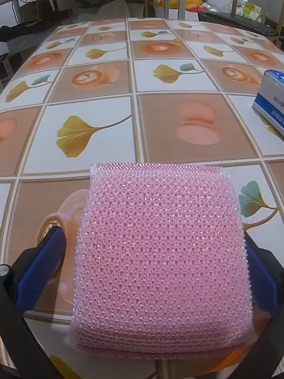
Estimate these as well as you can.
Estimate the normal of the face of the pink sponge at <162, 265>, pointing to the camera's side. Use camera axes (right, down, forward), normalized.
x=0.00, y=-0.56, z=-0.83
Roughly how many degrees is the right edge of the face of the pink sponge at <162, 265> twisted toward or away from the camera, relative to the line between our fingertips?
0°
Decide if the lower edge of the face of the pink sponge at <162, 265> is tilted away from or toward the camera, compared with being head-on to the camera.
toward
